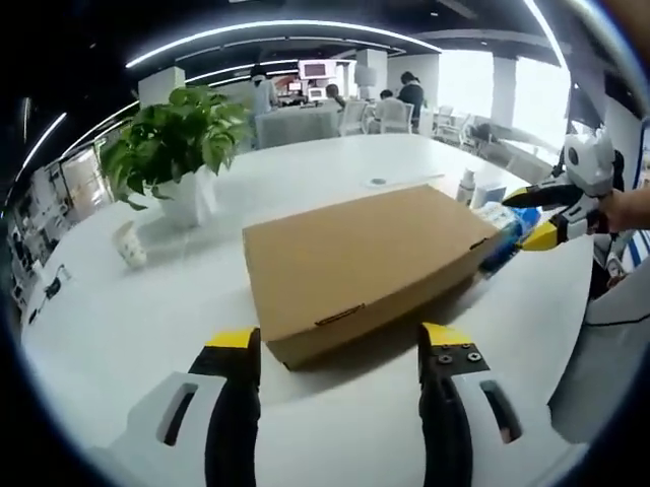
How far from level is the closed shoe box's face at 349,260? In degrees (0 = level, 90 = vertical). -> 1°
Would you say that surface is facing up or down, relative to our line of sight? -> Up
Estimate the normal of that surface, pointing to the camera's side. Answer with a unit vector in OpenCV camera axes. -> x=-0.06, y=-0.76, z=-0.64
